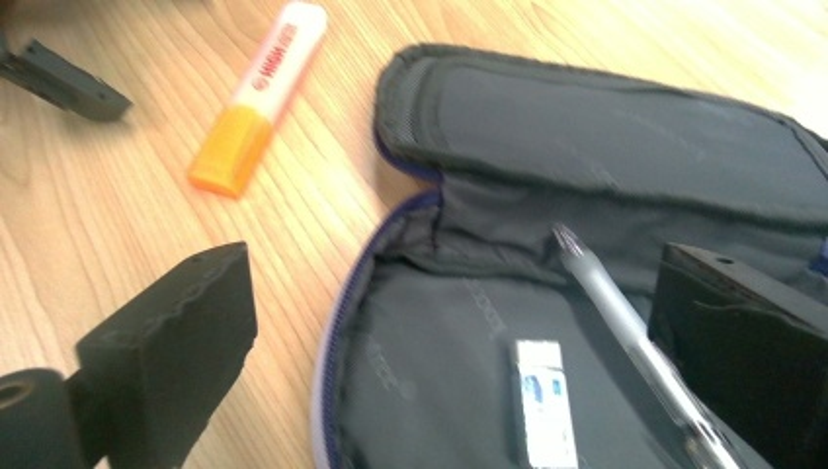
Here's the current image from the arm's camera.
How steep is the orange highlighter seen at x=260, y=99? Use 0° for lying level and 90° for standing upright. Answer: 1 deg
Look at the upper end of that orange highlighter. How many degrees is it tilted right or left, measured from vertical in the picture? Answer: right by 29 deg
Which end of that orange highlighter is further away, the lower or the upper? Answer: upper
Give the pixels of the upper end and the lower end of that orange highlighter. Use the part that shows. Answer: x=314, y=3 and x=208, y=192
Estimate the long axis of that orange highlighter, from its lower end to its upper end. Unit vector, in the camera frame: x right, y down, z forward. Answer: x=0.27, y=-0.87, z=0.40
